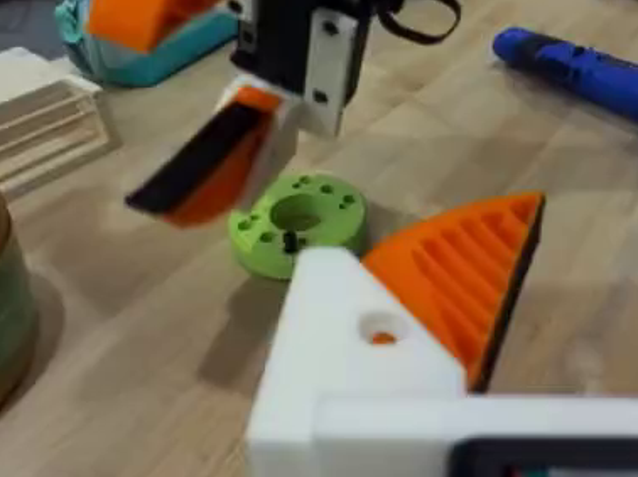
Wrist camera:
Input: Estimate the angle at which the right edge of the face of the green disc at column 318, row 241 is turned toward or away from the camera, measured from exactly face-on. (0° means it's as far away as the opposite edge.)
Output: 8° toward the camera
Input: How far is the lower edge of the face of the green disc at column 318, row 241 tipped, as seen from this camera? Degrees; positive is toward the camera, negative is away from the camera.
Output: 47
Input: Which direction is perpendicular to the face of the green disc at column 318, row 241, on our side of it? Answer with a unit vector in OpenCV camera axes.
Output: (-0.09, -0.73, -0.68)
